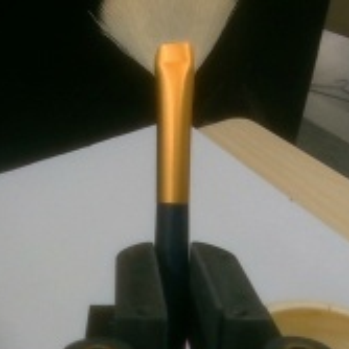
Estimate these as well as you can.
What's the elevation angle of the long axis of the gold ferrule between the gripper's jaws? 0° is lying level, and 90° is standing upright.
55 deg
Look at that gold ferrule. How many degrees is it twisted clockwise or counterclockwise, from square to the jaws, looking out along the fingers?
0 deg
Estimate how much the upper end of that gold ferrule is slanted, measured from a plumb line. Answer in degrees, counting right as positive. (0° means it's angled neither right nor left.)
0
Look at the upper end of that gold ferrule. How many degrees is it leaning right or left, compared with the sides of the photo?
right by 1 deg
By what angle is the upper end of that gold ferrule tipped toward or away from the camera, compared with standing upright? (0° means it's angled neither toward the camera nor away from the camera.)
away by 35 deg
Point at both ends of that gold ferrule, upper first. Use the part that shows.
(176, 43) and (173, 203)
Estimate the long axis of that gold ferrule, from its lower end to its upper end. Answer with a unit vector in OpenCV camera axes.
x=0.01, y=-1.00, z=0.03
